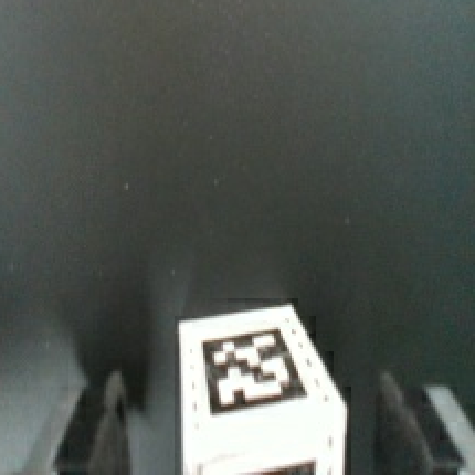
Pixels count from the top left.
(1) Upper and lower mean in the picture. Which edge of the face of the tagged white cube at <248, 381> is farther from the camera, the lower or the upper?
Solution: the upper edge
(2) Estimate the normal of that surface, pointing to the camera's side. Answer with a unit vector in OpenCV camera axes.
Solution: x=-0.02, y=-0.96, z=-0.29
